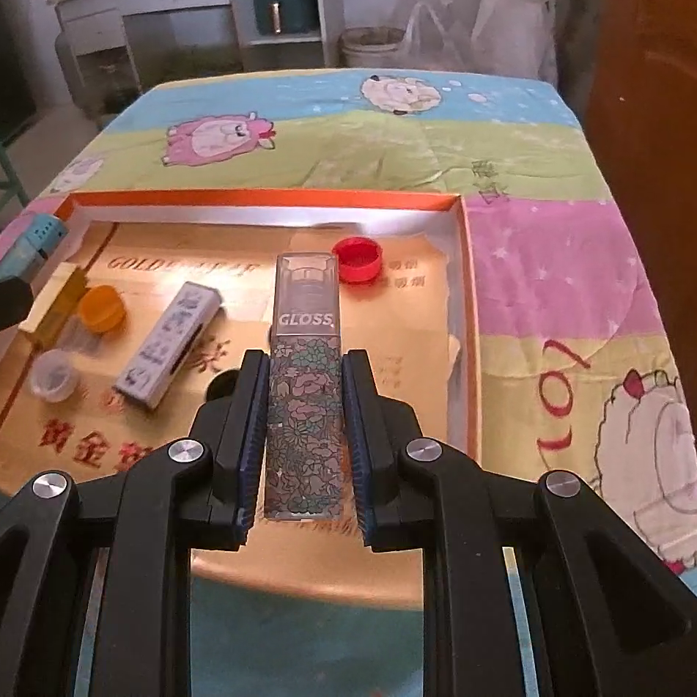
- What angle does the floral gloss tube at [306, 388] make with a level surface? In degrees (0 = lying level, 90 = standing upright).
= 7 degrees
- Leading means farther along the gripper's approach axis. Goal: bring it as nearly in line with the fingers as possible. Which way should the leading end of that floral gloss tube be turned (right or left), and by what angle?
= Turn it right by 2 degrees
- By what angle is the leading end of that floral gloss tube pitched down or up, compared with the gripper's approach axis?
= Up by 34 degrees
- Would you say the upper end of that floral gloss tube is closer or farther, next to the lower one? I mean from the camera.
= Farther
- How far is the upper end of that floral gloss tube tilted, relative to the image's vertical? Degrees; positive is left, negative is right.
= 1
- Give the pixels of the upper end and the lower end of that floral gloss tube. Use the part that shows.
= [303, 252] and [310, 524]
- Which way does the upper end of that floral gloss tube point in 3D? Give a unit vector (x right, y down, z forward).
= x=-0.07, y=-0.88, z=0.47
